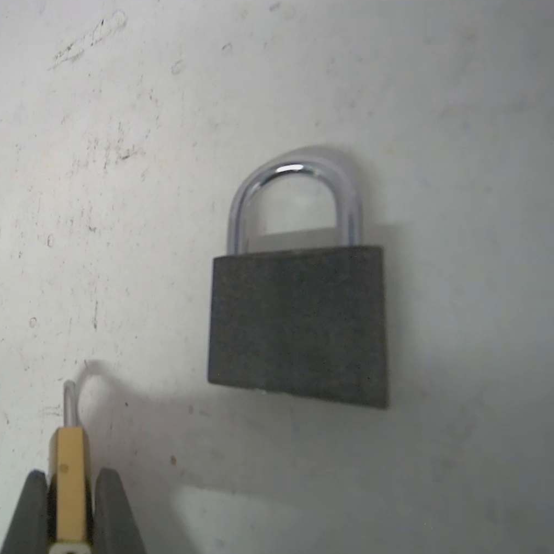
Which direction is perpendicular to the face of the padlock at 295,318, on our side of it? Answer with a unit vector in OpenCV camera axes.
[-0.27, -0.26, -0.93]
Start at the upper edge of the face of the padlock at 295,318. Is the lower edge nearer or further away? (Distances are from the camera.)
Nearer.
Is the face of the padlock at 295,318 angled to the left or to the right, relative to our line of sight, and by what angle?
Left by 13 degrees.
